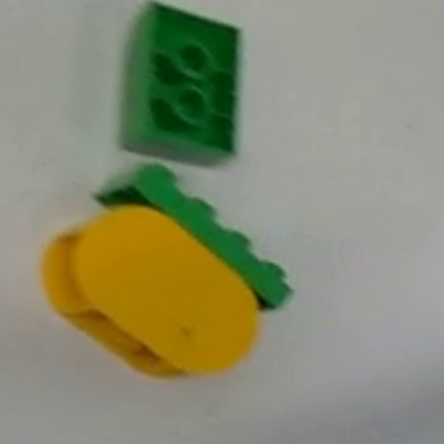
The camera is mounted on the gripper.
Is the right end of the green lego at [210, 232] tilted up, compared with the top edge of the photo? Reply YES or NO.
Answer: NO
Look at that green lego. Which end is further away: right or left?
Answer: right
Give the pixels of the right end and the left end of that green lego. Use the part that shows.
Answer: [288, 297] and [126, 162]
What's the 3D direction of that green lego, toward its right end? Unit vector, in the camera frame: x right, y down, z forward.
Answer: [0.72, 0.66, 0.22]
